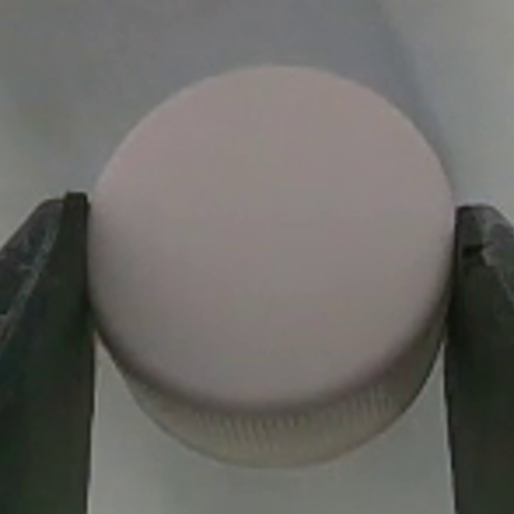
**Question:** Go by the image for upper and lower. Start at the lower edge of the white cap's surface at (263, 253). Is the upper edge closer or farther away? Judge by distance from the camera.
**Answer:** farther away

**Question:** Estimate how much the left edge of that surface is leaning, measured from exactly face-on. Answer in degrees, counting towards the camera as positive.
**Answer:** -3

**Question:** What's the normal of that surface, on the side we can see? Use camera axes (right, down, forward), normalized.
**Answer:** (-0.05, -0.24, -0.97)

